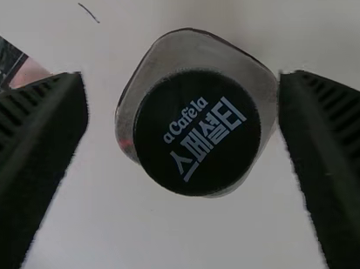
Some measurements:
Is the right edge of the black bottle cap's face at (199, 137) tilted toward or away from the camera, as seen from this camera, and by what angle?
Toward the camera by 1°.

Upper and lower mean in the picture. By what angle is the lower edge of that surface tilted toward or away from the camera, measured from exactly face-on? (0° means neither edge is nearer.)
Away from the camera by 11°.

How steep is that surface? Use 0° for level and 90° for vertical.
1°.

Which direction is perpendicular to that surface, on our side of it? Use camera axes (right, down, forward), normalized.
x=-0.07, y=0.18, z=-0.98

